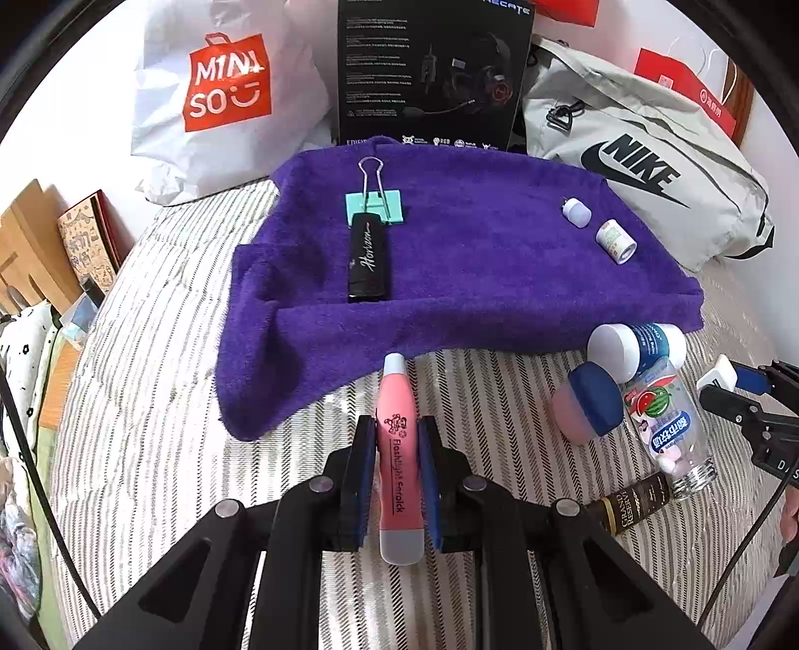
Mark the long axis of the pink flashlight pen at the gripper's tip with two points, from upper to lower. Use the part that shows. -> <392, 353> and <404, 566>
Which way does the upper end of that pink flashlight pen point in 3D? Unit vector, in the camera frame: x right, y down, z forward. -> [-0.06, -0.84, 0.54]
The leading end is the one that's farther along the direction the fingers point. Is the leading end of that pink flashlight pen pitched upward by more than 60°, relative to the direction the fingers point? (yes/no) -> No.
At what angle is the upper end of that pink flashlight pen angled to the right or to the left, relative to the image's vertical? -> 3° left.
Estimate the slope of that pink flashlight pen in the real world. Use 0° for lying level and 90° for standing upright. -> 3°.
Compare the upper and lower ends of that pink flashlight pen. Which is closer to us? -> Lower.
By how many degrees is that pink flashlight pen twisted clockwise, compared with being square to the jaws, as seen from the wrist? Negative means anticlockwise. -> -4
